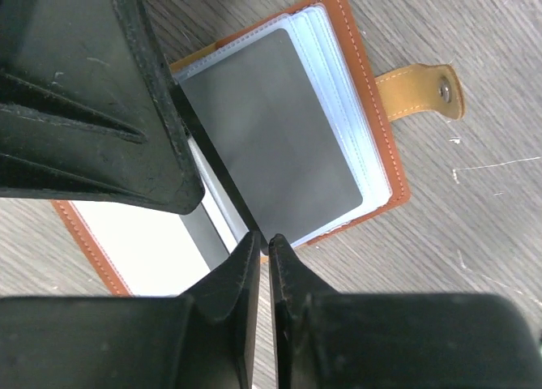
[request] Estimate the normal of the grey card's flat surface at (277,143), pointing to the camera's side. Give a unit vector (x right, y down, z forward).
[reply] x=0.13, y=0.24, z=-0.96
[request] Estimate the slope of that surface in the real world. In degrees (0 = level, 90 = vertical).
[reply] 5 degrees.
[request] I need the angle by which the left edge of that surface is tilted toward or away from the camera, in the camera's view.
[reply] Toward the camera by 9 degrees.
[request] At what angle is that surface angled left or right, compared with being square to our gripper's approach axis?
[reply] Right by 9 degrees.
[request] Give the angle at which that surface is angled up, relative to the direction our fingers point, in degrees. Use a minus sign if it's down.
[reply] 36
